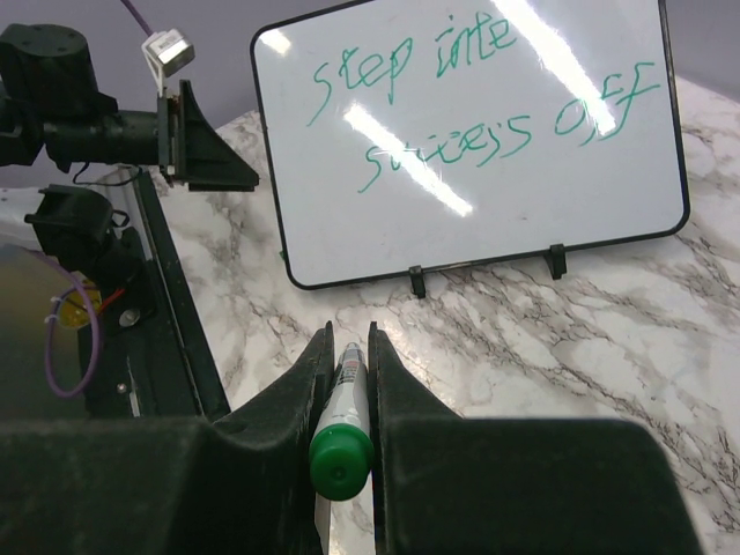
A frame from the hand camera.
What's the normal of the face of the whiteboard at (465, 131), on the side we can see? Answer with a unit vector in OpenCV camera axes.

x=-0.26, y=0.09, z=-0.96

